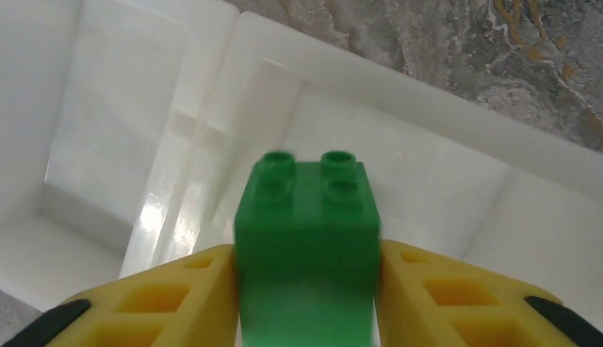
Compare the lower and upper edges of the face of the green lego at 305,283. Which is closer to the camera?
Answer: upper
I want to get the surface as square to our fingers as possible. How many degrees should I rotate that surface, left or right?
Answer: turn it right by 1 degree
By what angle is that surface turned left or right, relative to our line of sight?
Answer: left by 1 degree
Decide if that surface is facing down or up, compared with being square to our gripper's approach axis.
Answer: up
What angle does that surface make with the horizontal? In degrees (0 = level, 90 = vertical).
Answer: 12 degrees
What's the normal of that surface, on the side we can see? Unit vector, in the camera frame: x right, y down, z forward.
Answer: x=-0.02, y=0.40, z=-0.92
